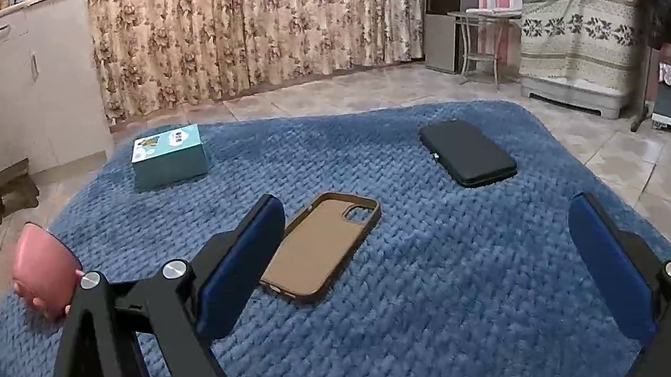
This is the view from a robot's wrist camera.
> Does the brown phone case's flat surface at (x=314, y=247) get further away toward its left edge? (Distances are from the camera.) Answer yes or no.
yes
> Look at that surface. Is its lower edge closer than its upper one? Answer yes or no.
yes
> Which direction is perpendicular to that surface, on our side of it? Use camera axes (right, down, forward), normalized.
[-0.12, -0.85, -0.52]
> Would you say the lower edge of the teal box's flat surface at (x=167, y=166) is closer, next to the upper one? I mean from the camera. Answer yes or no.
no
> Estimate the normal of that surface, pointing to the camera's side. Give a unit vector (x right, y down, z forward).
[0.42, 0.44, -0.79]
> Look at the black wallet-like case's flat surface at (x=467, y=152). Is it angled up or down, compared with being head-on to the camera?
up
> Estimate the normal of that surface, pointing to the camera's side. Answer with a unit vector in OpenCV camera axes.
[-0.16, -0.80, -0.59]
